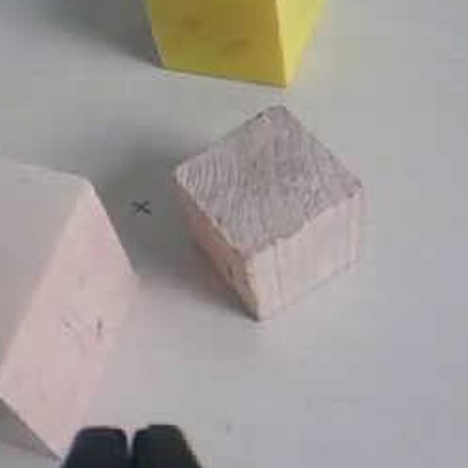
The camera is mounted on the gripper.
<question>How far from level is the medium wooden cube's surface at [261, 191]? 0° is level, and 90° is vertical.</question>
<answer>0°</answer>
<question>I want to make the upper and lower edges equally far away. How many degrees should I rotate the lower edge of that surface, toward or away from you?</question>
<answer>turn it 33° away from me</answer>
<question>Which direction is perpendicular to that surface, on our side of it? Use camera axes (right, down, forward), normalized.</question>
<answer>[-0.14, -0.50, -0.86]</answer>
